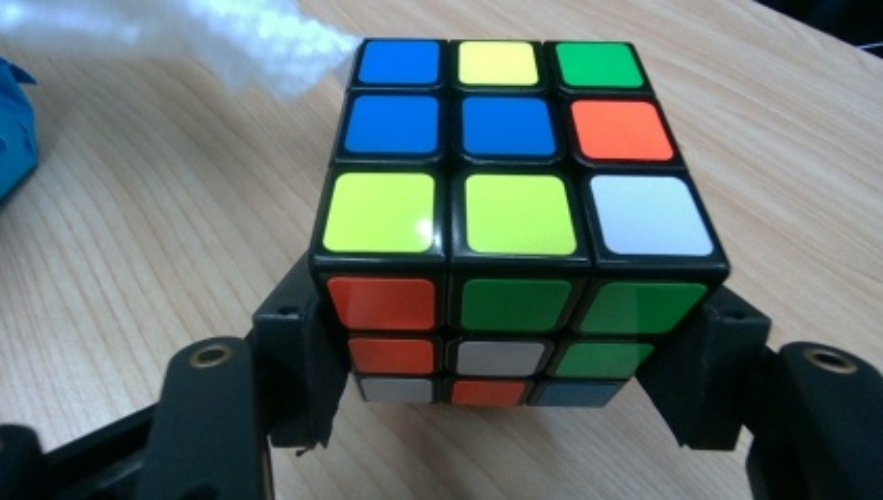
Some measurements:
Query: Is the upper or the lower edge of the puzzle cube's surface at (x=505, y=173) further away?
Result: the upper edge
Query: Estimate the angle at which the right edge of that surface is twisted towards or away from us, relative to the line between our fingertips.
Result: away from us by 1°
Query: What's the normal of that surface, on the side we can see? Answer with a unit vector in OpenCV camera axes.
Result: (0.02, -0.56, -0.83)
